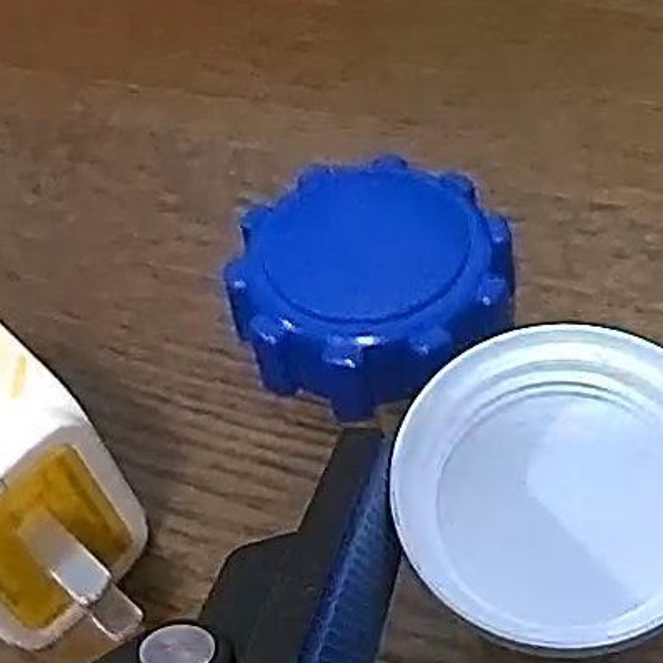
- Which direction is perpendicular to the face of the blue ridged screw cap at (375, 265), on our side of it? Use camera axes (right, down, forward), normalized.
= x=-0.13, y=-0.63, z=-0.77
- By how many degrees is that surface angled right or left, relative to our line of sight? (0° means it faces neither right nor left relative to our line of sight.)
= 7° left
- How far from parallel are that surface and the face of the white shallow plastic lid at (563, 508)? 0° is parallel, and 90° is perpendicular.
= 14°
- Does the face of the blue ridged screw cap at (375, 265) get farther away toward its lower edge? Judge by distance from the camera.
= no
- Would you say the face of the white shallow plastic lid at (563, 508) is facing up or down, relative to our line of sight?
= up
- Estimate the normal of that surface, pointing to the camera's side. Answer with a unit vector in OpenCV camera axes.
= x=-0.23, y=-0.43, z=-0.87
